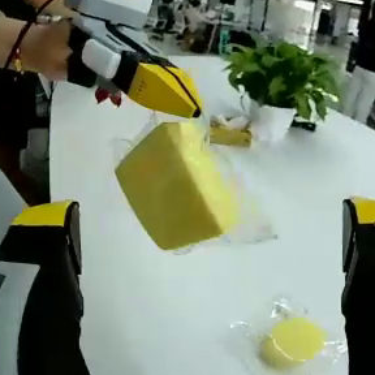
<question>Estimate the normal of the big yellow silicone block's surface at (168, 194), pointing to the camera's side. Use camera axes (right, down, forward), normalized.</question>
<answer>[-0.55, 0.18, -0.82]</answer>
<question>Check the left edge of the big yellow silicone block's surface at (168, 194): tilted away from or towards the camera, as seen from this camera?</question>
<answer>away from the camera</answer>
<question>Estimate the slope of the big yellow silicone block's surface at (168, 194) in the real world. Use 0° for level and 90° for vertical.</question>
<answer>71 deg</answer>
